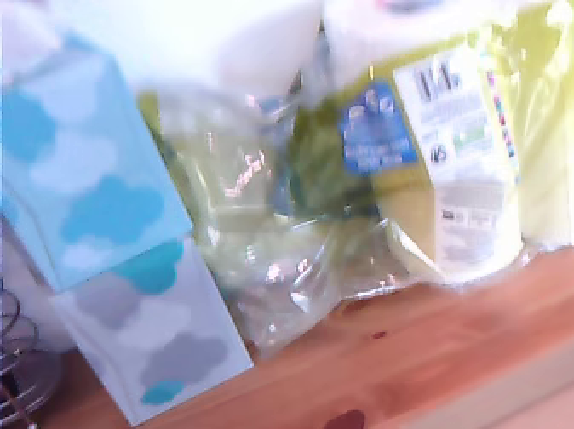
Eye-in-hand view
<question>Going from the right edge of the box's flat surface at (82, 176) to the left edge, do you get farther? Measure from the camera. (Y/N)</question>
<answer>N</answer>
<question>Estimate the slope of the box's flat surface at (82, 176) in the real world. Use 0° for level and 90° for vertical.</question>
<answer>89 degrees</answer>
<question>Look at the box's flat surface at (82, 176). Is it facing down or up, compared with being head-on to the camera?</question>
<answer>Down</answer>
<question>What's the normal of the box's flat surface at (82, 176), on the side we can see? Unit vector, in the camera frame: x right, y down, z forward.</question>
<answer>[0.44, 0.33, -0.83]</answer>
